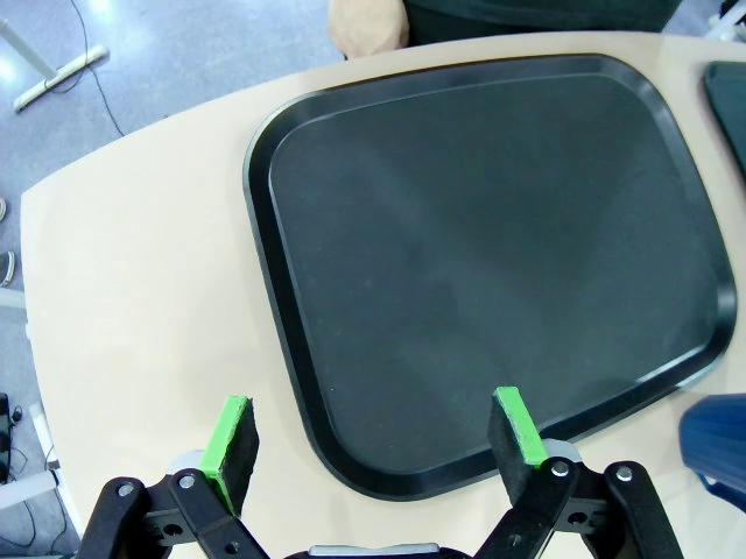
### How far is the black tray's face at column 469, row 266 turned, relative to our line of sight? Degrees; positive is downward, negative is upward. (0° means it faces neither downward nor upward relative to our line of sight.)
-11

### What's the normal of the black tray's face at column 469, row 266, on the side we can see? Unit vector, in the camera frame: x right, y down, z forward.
(0.04, -0.16, -0.99)

